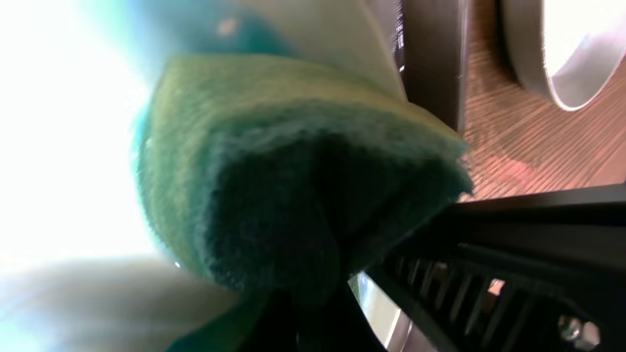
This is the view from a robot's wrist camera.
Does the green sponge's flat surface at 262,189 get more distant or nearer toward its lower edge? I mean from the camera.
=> More distant.
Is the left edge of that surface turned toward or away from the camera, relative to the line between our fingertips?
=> Toward.
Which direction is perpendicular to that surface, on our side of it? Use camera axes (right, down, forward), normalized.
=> [0.23, 0.24, -0.94]
